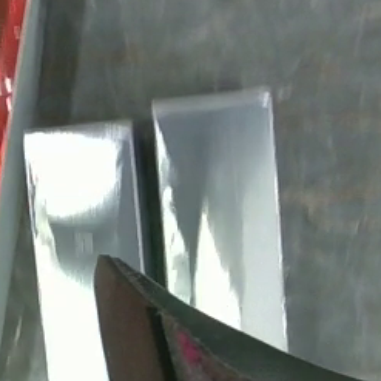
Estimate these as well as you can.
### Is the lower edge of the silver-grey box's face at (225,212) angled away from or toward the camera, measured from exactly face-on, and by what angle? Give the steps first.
Normal (right, down, forward): [0.13, 0.12, -0.98]
Result: Away by 9°.

